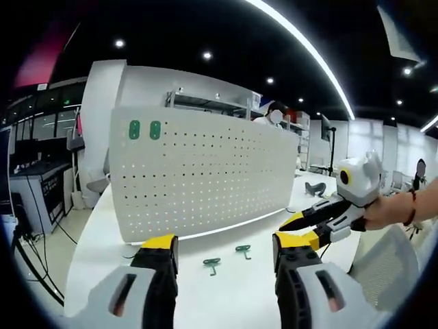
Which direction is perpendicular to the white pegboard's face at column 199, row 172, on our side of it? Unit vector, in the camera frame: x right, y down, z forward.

(0.49, 0.16, -0.86)

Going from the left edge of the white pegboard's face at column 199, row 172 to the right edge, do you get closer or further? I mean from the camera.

further

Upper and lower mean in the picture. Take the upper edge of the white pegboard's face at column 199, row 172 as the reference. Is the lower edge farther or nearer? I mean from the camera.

farther

